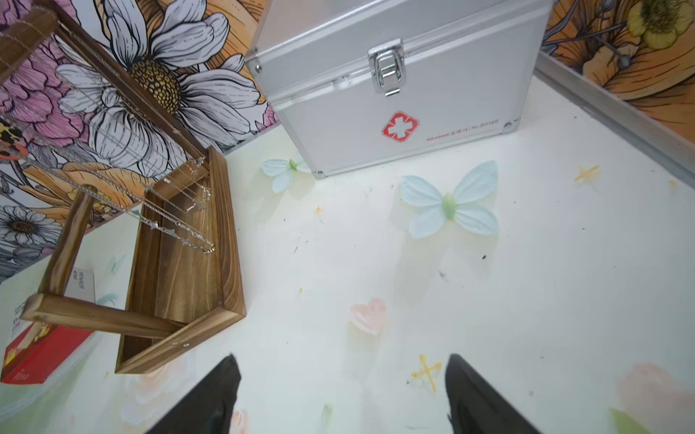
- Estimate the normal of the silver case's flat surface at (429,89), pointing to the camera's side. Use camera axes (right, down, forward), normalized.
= (-0.02, 0.85, -0.52)
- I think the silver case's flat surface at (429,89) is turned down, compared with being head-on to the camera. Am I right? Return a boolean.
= True
